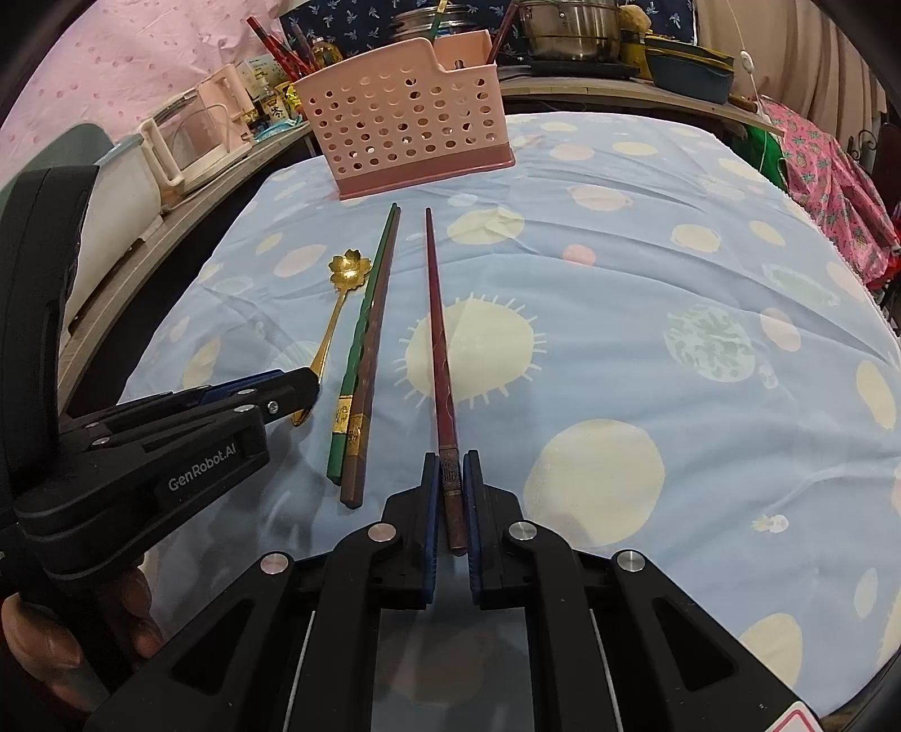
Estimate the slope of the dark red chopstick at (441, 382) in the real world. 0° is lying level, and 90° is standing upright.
1°

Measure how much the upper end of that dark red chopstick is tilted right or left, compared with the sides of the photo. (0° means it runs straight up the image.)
5° left

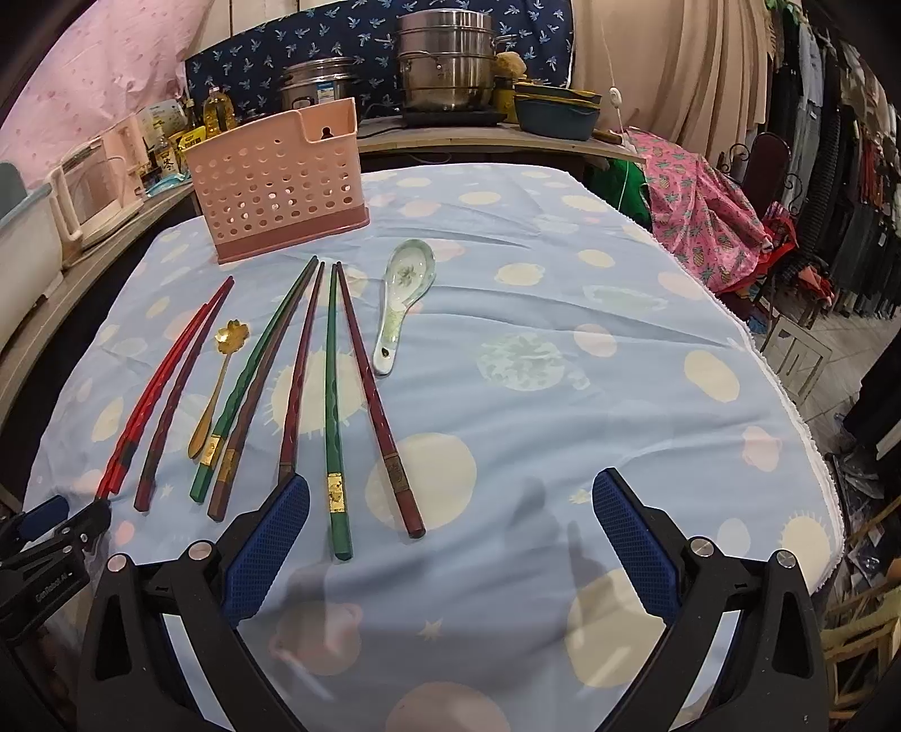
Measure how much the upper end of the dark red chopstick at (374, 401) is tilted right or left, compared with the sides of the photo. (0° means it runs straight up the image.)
16° left

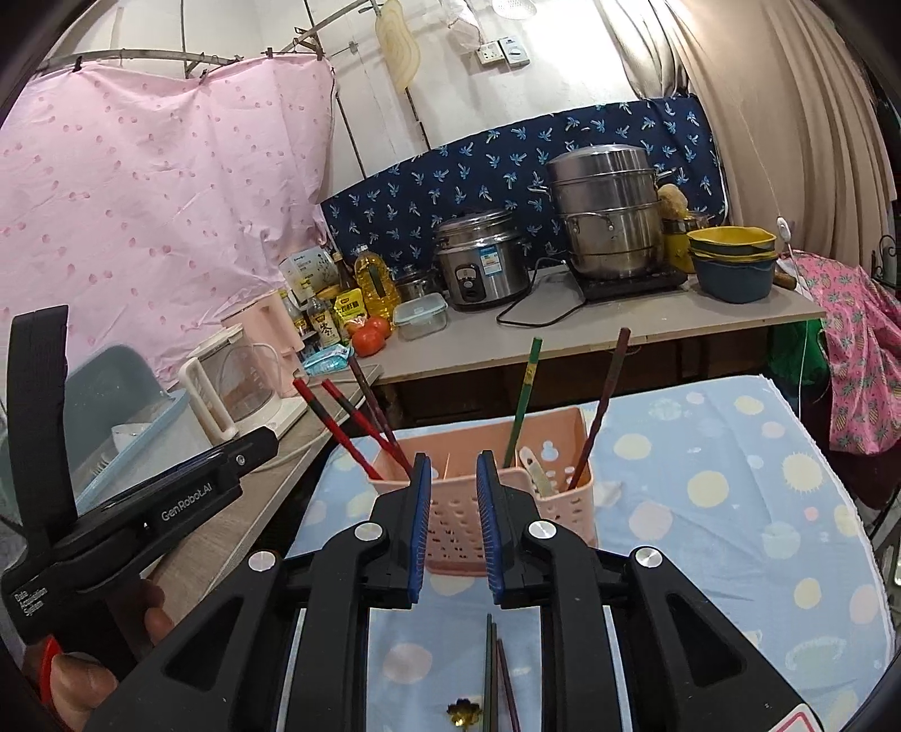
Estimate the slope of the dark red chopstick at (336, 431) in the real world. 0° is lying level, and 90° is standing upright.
78°

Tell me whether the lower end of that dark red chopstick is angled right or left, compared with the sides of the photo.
right

